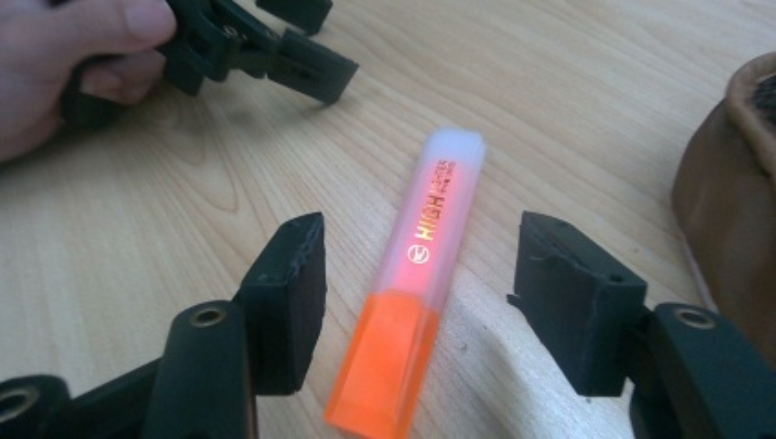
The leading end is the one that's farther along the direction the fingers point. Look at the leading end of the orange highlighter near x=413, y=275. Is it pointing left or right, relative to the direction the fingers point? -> Right.
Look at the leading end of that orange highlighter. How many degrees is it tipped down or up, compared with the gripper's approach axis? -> 39 degrees up.
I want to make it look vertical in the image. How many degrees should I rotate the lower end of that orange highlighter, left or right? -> Turn it 18 degrees right.
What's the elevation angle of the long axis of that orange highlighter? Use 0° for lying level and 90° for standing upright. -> 1 degree.
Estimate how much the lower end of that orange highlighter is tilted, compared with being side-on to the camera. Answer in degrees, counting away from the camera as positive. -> -29
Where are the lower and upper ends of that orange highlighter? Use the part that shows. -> x=362, y=435 and x=460, y=128
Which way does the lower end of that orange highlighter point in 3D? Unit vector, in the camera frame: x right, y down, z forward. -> [-0.31, 0.80, -0.52]
